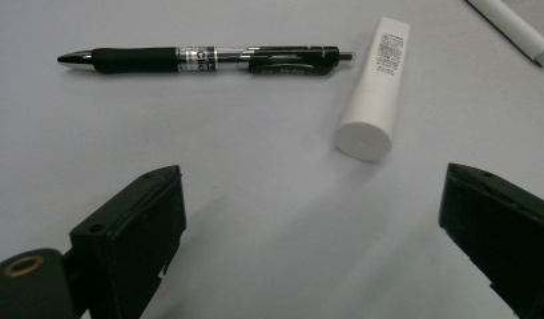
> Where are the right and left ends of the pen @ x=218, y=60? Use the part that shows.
x=352, y=61 and x=57, y=59
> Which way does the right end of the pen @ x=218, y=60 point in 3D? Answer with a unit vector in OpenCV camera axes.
[0.99, -0.06, 0.15]
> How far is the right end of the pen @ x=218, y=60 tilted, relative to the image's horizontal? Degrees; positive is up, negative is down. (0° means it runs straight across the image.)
0
